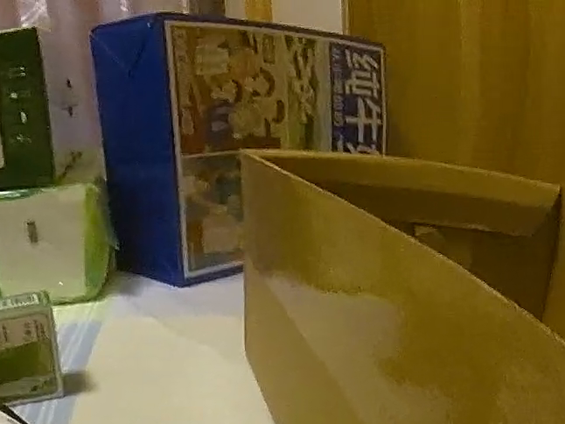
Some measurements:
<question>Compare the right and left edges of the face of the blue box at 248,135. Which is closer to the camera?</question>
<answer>The left edge</answer>
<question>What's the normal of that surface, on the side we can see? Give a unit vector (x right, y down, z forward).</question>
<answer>(0.73, 0.13, -0.67)</answer>
